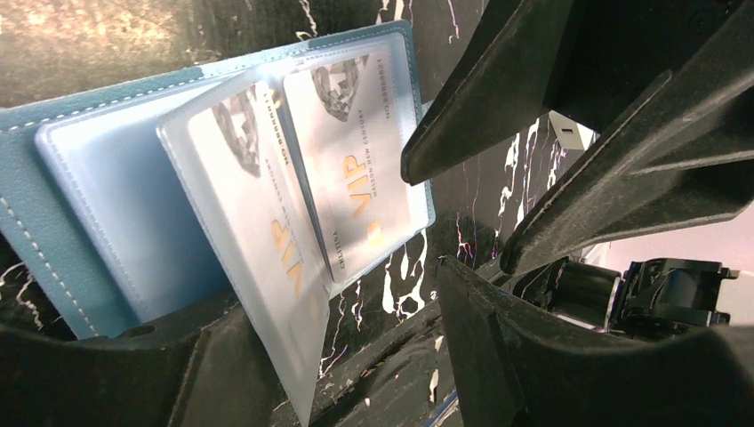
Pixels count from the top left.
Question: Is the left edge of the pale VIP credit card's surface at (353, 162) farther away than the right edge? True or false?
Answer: False.

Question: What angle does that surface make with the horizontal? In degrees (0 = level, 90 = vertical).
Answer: 2°.

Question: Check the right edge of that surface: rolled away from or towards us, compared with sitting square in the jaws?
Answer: Away.

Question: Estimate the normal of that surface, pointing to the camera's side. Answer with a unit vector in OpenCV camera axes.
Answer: x=0.73, y=0.19, z=-0.66

